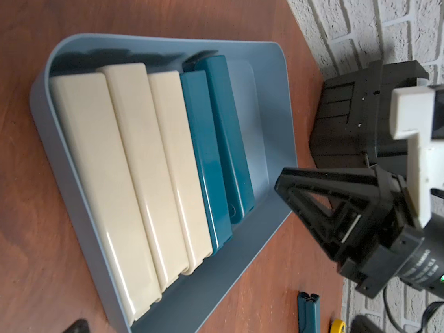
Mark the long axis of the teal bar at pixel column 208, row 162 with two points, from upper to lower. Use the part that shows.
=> column 191, row 71 and column 224, row 251
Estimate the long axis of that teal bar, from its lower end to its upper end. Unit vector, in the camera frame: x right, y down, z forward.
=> [-0.17, -0.96, -0.23]
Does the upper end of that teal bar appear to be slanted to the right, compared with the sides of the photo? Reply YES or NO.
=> NO
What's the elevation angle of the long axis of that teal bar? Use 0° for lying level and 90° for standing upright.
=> 0°
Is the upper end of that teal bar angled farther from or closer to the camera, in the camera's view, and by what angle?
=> 13° closer
